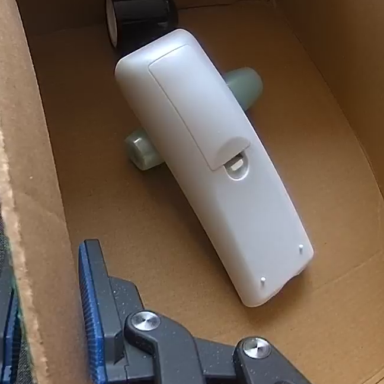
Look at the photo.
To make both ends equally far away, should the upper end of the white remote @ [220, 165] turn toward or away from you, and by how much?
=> Turn it 10° away from me.
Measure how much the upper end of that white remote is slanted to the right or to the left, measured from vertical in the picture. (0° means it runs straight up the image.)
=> 28° left.
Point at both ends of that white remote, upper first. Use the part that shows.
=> [146, 41] and [279, 294]
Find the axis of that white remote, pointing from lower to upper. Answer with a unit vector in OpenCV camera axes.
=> [-0.48, -0.86, -0.18]
